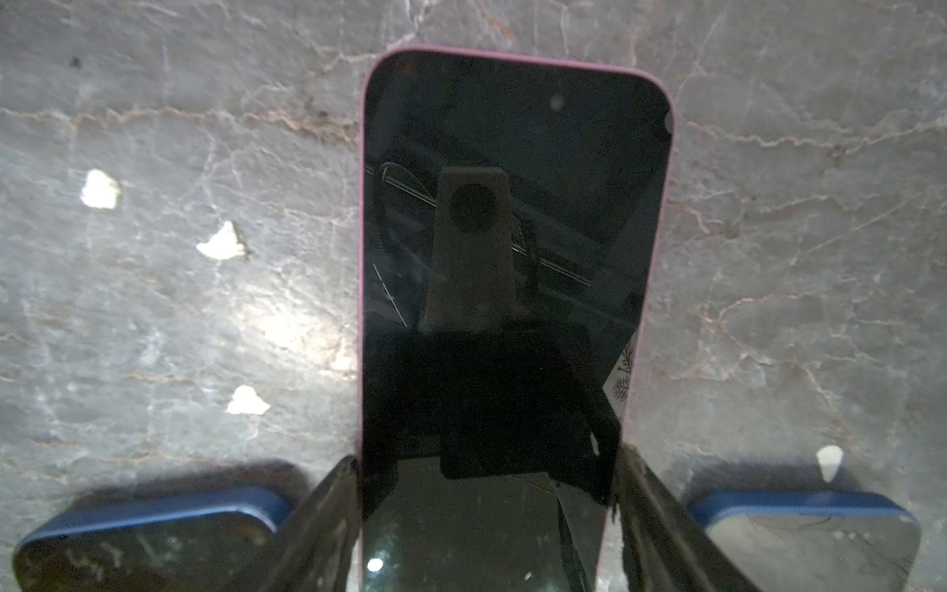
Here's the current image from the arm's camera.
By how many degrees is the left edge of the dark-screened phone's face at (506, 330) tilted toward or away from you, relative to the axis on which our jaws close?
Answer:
4° toward.
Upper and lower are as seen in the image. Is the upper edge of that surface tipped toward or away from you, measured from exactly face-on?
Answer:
Toward.
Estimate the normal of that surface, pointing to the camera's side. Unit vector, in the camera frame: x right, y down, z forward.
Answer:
[0.04, 0.20, -0.98]
